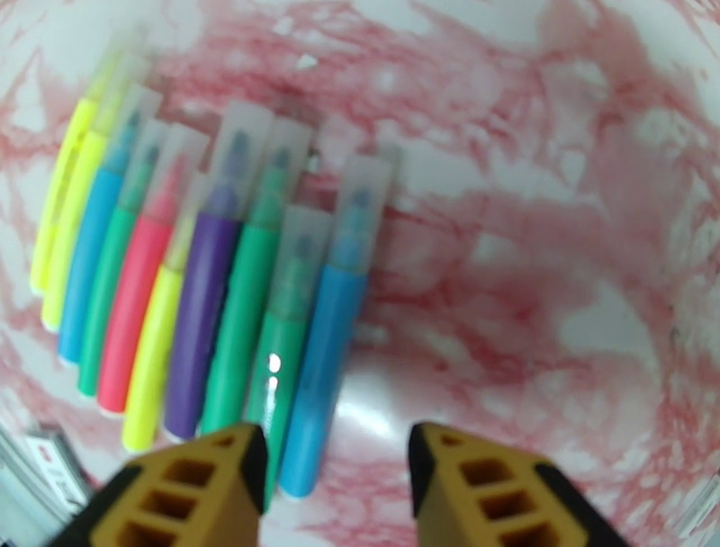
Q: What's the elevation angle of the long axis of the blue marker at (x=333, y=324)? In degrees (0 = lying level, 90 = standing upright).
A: 5°.
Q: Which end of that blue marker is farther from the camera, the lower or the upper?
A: Lower.
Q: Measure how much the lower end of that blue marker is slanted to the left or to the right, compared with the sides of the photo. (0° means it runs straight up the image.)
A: Left by 13°.
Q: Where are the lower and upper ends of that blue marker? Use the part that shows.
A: (x=292, y=498) and (x=373, y=146)
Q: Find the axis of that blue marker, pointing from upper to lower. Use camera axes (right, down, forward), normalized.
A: (-0.22, 0.97, 0.08)
